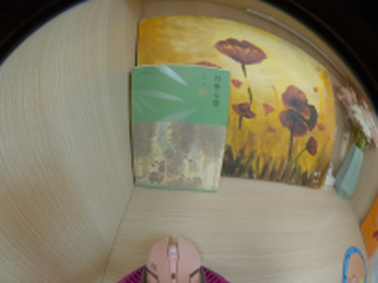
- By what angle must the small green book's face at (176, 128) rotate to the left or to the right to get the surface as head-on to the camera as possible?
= turn it right by 5 deg
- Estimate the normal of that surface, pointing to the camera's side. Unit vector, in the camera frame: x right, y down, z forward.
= [-0.02, 0.18, -0.98]
